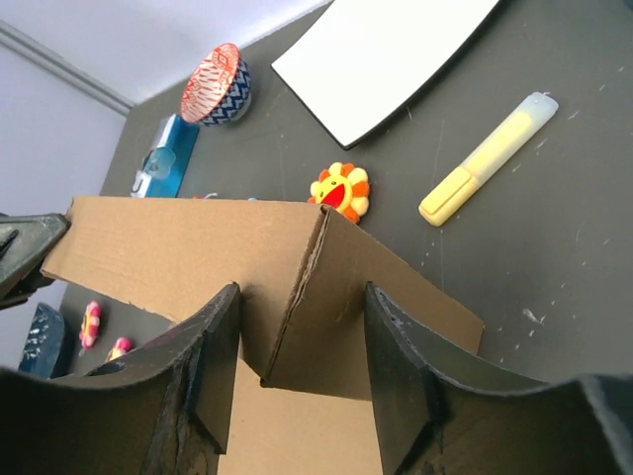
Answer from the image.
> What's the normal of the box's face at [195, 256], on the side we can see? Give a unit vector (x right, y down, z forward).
x=-0.61, y=-0.32, z=-0.73
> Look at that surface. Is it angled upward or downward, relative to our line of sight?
Up.
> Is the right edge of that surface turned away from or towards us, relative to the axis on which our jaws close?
Towards.
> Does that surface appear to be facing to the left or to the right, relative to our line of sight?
Left.
